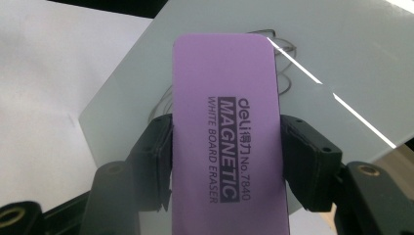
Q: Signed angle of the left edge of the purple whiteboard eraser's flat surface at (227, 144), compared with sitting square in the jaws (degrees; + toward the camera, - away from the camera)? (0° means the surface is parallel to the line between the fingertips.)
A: 0
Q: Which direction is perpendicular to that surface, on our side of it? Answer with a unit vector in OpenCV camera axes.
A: [0.01, -0.15, -0.99]
